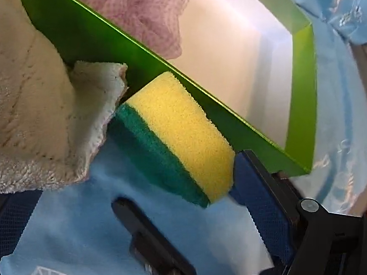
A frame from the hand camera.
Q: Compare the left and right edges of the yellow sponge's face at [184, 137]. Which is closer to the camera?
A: left
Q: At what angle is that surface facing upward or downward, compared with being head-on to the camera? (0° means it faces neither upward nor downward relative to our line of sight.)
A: 1° up
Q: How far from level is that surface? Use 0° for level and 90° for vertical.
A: 24°
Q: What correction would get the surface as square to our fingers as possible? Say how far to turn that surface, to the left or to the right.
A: turn it 4° left
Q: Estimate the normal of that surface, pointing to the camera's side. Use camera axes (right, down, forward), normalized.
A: [0.23, -0.01, -0.97]
